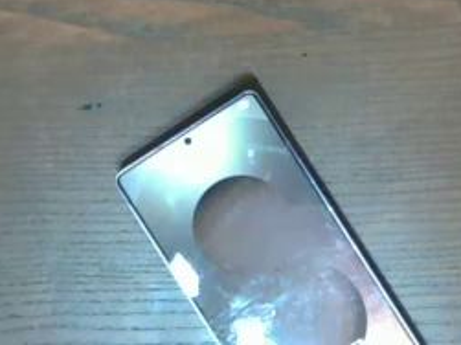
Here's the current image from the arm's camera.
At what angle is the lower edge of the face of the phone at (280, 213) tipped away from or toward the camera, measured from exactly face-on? Away by 18 degrees
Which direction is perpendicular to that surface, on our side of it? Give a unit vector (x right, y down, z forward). (-0.01, 0.24, -0.97)
